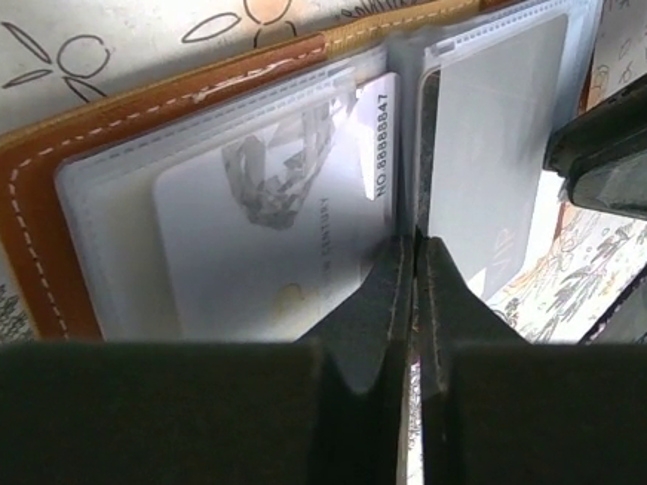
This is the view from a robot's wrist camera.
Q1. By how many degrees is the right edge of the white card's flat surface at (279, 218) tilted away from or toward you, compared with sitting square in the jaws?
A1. 46° away from me.

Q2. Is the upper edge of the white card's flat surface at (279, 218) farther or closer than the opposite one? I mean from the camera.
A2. Closer.

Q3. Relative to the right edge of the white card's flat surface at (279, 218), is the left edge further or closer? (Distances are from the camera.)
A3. Closer.

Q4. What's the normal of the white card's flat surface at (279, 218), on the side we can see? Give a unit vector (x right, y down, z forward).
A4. [0.62, 0.44, -0.65]

